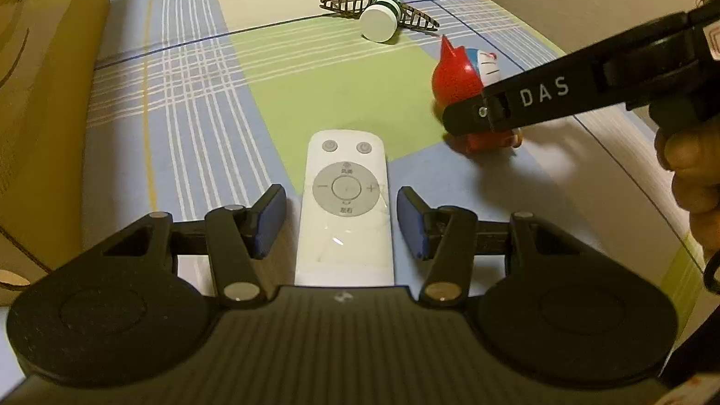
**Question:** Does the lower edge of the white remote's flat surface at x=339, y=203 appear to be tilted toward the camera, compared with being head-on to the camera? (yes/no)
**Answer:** Yes.

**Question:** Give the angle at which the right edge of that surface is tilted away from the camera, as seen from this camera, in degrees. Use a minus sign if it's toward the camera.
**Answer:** 3

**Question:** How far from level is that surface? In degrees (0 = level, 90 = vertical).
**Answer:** 1 degree.

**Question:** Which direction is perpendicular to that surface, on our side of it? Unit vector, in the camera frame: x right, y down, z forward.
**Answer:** (0.09, -0.51, -0.85)

